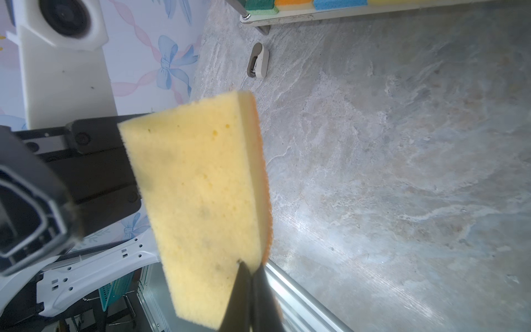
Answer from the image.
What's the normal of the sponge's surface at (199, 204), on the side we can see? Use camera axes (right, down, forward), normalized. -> [-0.23, 0.26, -0.94]
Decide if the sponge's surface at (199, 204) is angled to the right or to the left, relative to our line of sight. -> left
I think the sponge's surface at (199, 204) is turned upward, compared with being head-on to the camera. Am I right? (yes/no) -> no
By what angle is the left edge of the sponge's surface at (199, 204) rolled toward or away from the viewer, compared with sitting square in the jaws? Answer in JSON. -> {"direction": "away", "degrees": 18}
